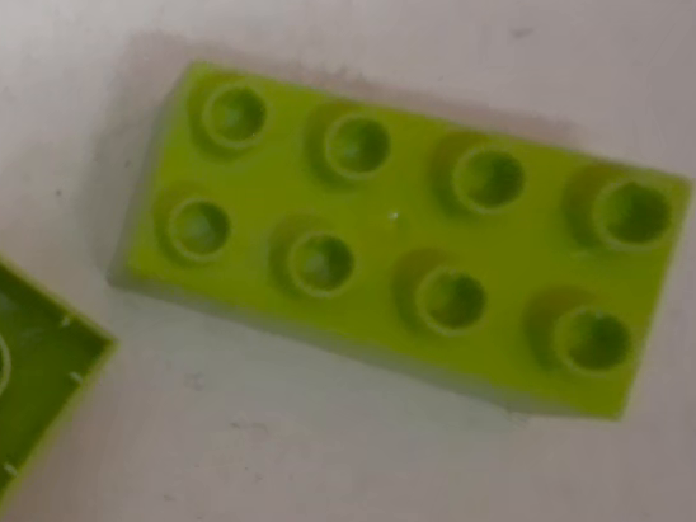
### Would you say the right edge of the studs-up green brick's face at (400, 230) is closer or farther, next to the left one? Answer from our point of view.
Farther.

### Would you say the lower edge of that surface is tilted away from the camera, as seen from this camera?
Nope.

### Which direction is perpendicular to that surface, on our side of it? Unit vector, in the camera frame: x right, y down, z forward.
x=0.34, y=-0.16, z=-0.93

